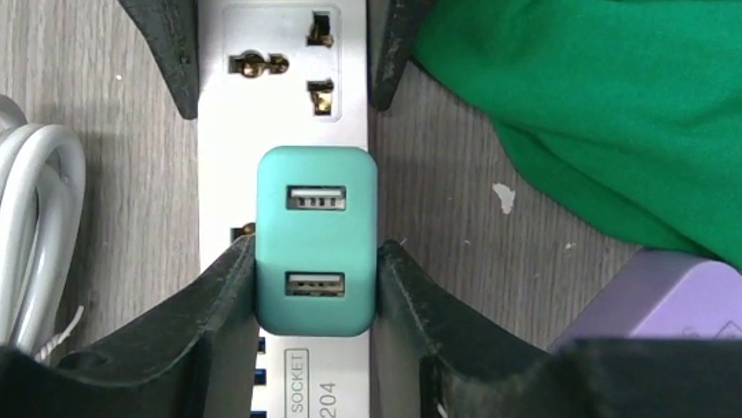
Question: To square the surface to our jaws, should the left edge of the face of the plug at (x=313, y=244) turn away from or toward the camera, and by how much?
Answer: 0°

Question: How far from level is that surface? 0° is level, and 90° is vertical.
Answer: 4°

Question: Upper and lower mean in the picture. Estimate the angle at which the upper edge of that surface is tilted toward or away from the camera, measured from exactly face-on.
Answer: toward the camera by 4°

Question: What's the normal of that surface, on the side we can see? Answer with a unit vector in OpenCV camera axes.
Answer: (0.08, 0.00, -1.00)

